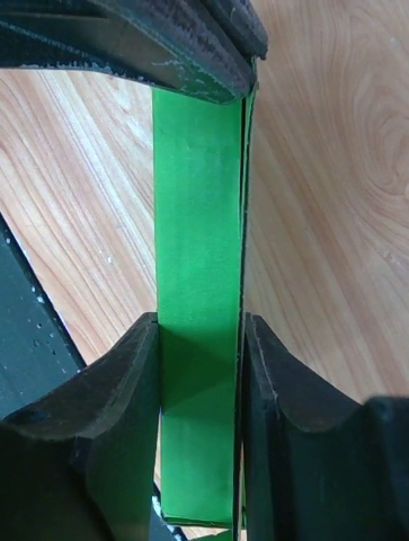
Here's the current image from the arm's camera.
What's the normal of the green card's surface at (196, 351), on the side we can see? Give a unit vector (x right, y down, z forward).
[-0.15, 0.19, -0.97]
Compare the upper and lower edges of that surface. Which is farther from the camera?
Lower
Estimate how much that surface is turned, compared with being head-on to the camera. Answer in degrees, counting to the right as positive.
-10
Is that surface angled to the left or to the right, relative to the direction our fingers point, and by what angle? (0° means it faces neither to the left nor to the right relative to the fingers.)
11° left
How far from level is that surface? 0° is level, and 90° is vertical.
4°
